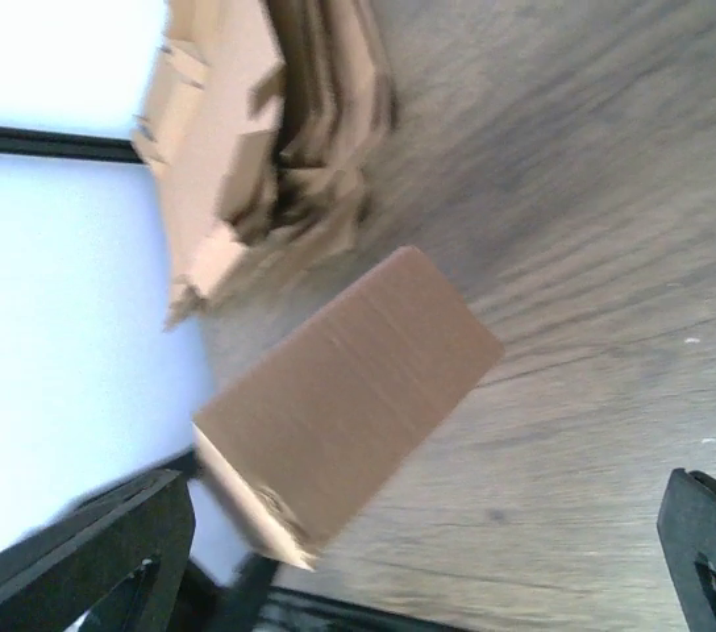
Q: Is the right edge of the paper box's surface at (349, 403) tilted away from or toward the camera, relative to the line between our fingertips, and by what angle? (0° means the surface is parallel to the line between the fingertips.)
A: 24 deg away.
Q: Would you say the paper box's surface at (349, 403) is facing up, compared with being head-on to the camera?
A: Yep.
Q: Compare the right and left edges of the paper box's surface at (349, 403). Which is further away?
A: Right.
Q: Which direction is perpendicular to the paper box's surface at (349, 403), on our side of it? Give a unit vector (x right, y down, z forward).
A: x=0.29, y=-0.30, z=-0.91
